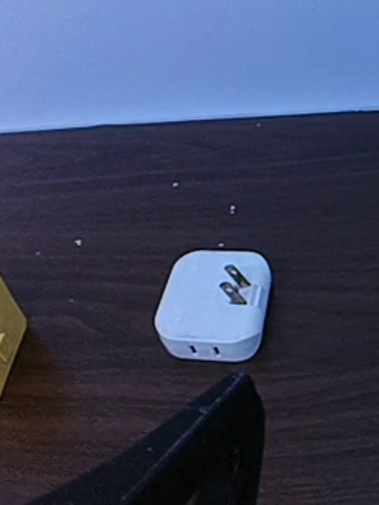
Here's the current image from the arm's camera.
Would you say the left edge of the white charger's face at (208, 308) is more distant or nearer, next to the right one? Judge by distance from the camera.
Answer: More distant.
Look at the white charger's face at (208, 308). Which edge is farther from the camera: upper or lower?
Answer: The upper edge.
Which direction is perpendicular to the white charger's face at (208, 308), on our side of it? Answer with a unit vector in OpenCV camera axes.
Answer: [-0.24, -0.71, -0.66]
